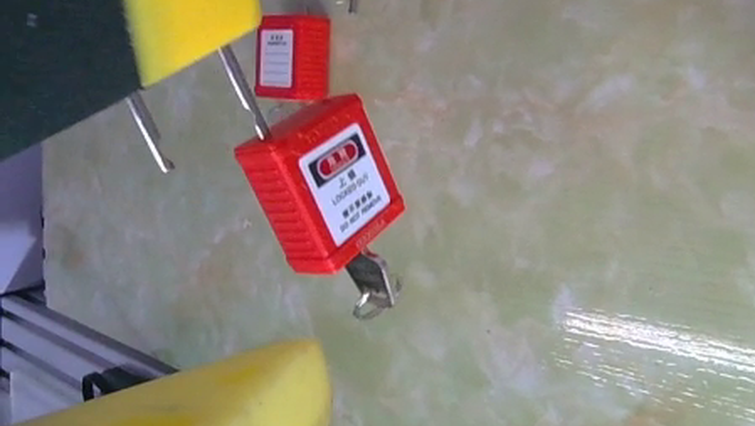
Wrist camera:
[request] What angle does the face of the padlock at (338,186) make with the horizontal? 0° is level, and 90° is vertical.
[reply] 88°
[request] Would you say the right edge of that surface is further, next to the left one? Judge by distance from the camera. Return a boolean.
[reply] true
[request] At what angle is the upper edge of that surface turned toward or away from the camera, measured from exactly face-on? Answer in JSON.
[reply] {"direction": "away", "degrees": 2}
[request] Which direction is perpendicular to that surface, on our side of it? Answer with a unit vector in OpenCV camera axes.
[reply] (0.70, 0.00, -0.71)
